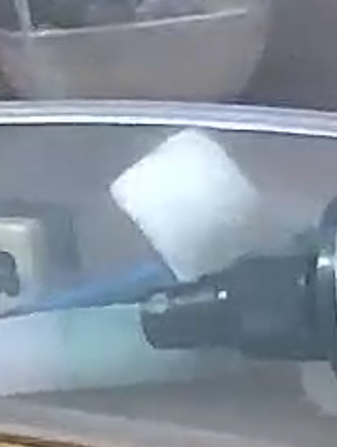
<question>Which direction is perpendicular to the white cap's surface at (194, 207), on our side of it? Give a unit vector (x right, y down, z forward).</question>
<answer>[-0.38, 0.44, -0.81]</answer>
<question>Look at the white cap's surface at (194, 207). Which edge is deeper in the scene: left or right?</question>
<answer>the left edge</answer>
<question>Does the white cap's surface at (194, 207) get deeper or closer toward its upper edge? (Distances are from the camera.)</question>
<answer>closer</answer>
